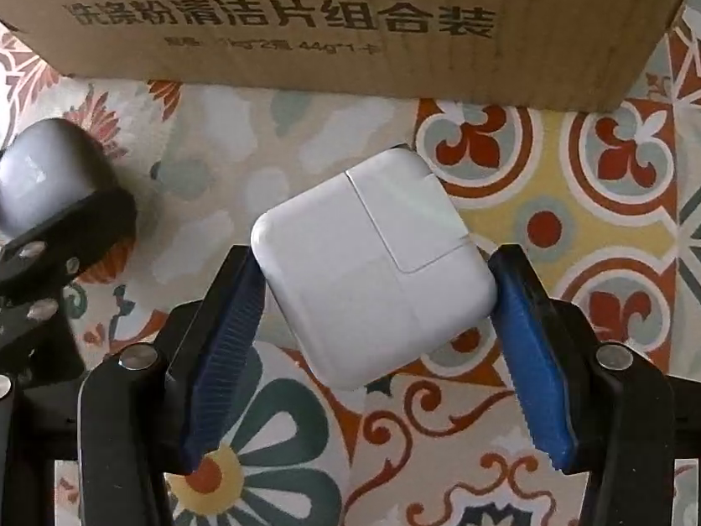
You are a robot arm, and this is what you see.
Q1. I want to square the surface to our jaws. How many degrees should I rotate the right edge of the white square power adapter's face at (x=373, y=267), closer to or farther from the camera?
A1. Turn it 3° farther from the camera

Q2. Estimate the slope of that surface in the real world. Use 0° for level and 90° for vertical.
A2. 6°

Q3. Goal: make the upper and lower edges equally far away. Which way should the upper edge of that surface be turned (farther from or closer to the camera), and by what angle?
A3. Turn it 6° closer to the camera

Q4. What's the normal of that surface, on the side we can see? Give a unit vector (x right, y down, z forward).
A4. (-0.10, -0.11, -0.99)

